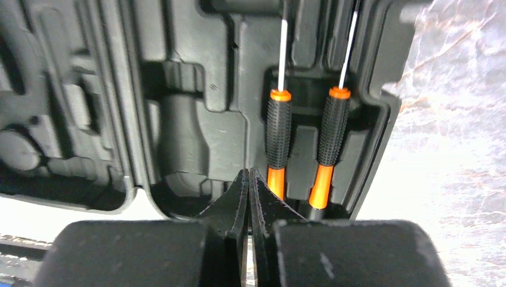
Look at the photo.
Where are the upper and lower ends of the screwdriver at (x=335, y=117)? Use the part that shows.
(x=357, y=0) and (x=314, y=220)
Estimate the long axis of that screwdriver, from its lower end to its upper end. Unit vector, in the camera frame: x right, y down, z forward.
x=0.05, y=-0.90, z=-0.43
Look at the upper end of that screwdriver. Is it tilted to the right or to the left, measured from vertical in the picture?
To the right.
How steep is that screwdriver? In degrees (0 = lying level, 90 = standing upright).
0°.
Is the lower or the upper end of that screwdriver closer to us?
The upper end.
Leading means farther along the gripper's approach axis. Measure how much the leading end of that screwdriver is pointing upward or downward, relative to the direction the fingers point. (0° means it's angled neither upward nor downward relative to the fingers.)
Upward by 65°.
